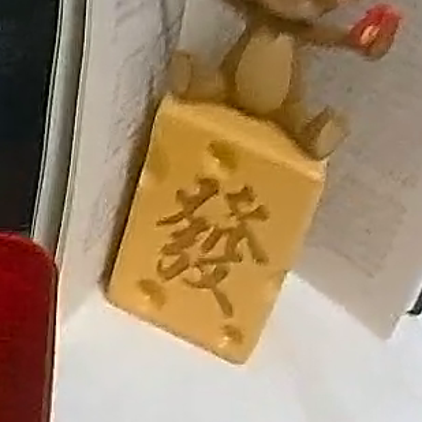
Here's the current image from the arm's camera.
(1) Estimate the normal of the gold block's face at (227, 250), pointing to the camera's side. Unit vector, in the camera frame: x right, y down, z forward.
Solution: (-0.18, 0.40, -0.90)
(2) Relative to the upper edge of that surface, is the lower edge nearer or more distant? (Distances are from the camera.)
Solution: more distant
